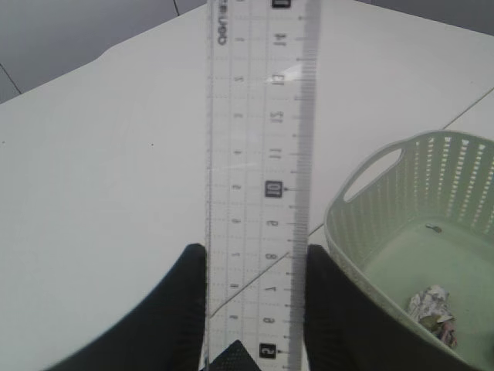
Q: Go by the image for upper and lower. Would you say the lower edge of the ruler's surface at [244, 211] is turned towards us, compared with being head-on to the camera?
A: No.
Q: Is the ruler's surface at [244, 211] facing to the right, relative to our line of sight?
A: No.
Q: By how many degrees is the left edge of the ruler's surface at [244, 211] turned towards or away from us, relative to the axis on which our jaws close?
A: 7° away.
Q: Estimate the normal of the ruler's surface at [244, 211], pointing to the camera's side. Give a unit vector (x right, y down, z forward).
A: [-0.13, 0.20, -0.97]
